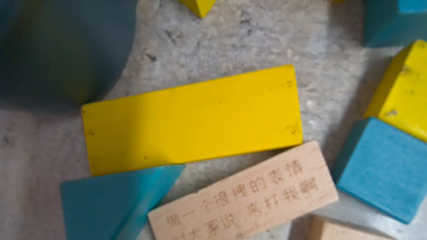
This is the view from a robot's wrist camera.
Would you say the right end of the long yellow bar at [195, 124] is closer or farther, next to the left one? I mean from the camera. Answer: Closer.
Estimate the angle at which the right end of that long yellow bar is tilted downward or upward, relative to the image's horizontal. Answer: 12° upward.
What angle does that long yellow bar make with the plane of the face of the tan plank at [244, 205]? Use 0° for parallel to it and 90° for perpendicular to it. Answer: 0°.
